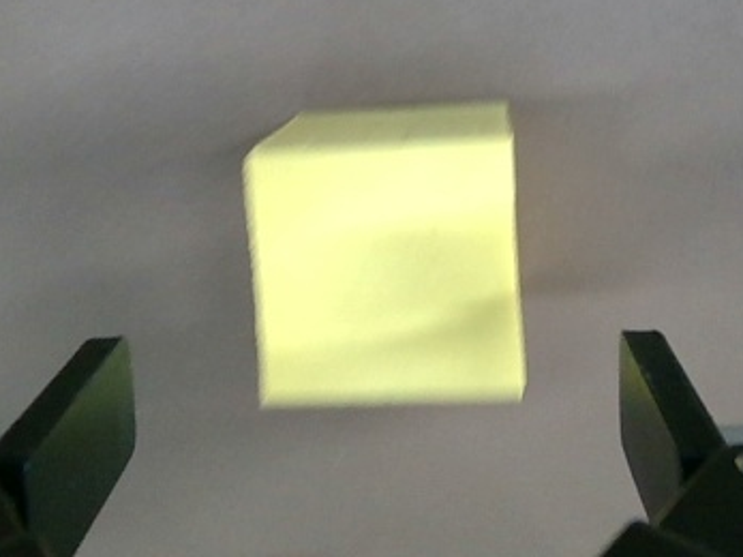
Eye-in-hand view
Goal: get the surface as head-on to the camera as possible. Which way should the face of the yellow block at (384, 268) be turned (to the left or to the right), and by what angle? Turn it right by 6°.
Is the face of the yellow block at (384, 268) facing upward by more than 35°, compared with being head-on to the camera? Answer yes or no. No.
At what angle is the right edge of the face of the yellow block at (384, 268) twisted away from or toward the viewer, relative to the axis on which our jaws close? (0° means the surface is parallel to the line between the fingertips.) Toward by 3°.
